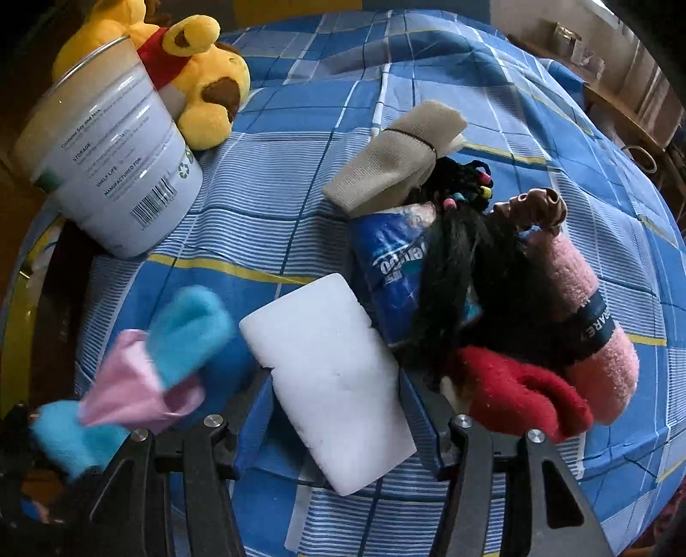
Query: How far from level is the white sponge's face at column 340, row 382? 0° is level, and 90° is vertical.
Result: 13°
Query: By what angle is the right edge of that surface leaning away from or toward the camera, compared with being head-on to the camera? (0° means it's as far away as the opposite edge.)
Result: away from the camera by 7°
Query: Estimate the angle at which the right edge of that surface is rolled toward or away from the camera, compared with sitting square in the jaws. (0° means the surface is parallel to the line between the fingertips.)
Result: away from the camera by 6°
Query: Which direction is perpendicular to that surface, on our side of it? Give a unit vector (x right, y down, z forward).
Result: [0.13, -0.40, -0.91]
